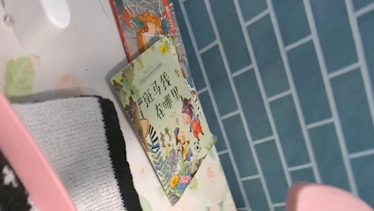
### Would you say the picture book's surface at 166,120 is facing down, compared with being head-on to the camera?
no

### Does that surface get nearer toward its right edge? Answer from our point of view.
no

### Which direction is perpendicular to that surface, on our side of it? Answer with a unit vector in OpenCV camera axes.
x=0.85, y=-0.28, z=-0.45

